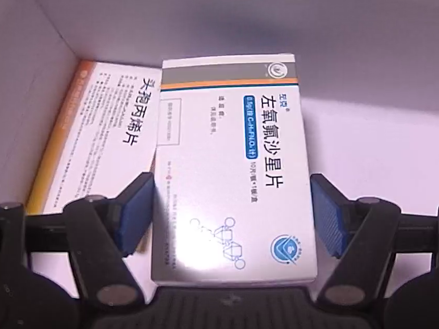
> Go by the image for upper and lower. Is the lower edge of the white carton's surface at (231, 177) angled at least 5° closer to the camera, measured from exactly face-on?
Yes
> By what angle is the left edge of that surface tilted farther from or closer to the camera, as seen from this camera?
3° farther
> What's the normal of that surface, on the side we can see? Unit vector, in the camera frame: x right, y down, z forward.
x=-0.09, y=-0.34, z=-0.94
